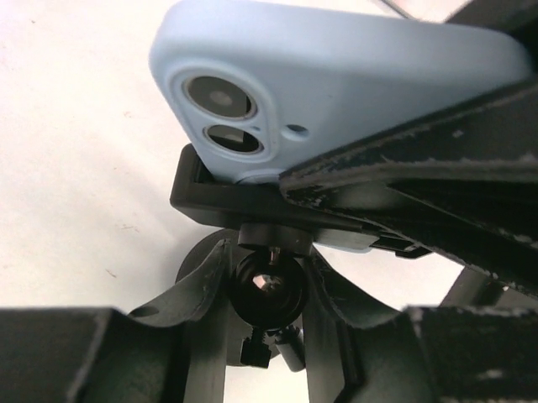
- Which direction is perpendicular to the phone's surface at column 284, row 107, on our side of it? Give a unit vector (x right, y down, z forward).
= [-0.19, 0.93, -0.32]
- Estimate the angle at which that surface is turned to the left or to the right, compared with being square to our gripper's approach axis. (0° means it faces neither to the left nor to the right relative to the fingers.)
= 12° to the left
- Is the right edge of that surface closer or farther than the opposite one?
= closer
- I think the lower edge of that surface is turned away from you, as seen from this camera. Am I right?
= yes
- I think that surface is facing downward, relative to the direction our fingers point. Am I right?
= yes
